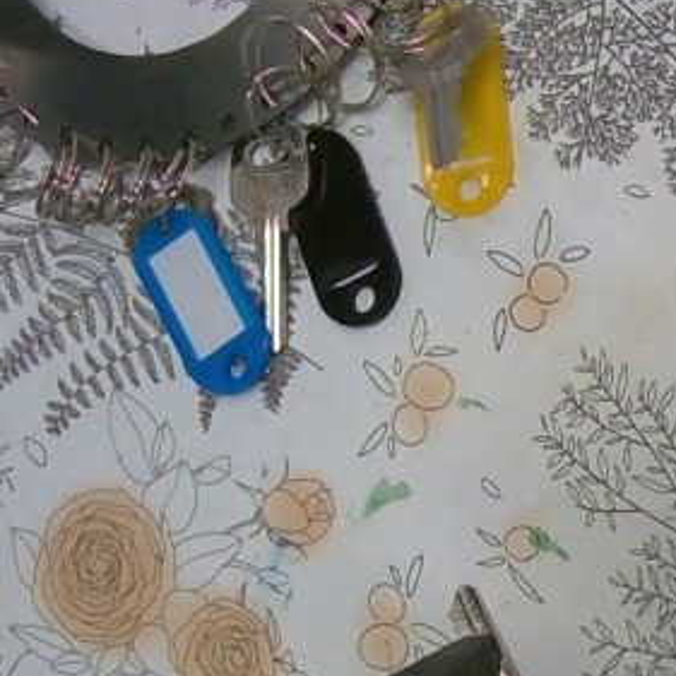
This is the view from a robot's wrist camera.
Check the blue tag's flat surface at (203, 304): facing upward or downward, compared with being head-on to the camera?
up
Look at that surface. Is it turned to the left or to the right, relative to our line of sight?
left
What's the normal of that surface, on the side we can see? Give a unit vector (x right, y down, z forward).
(-0.54, -0.20, -0.82)
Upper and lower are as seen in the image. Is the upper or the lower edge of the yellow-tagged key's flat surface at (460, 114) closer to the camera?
lower
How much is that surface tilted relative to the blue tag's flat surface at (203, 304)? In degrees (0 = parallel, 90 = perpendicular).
1°
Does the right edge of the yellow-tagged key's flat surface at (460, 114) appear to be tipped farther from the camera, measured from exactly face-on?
nope
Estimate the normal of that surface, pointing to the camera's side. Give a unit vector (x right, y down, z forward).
(-0.56, -0.19, -0.80)
